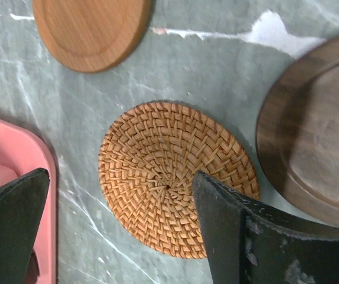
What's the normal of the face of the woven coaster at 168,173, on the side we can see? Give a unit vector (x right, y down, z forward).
x=-0.38, y=0.22, z=-0.90
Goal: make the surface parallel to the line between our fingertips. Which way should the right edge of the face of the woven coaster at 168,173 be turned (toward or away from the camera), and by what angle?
turn it away from the camera by 31°
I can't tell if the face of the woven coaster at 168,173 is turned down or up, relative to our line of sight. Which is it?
down
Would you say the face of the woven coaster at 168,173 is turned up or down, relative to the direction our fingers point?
up
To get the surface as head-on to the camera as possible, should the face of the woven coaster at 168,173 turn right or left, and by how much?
turn it right by 24°
